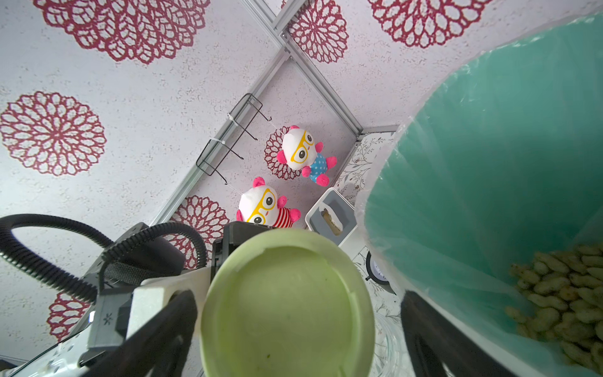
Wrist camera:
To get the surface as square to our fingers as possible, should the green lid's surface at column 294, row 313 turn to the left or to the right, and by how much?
turn it 1° to the left
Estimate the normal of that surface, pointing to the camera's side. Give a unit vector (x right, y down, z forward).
(0.02, -0.17, -0.98)
